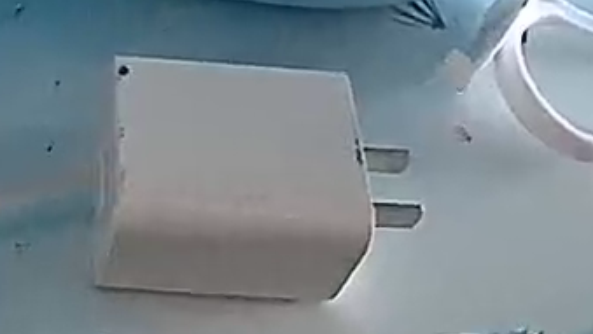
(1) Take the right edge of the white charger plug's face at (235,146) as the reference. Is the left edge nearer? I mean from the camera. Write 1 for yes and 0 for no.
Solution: 1
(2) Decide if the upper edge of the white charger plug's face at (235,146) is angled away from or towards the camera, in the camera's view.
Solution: away
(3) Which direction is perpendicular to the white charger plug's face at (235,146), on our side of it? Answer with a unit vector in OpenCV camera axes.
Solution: x=0.29, y=-0.56, z=-0.77
